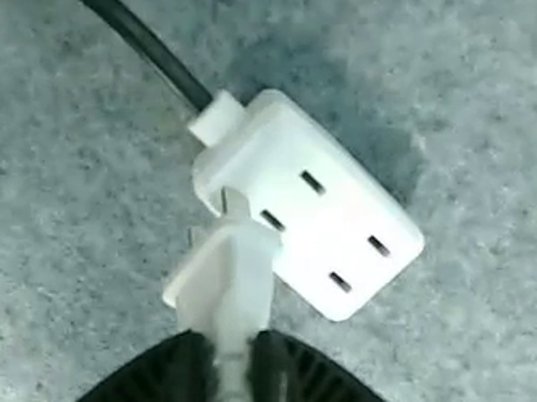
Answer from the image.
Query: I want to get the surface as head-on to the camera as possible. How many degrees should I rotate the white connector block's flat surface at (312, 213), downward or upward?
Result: Turn it 25 deg up.
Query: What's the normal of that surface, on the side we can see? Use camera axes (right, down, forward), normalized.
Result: [-0.03, 0.40, -0.92]
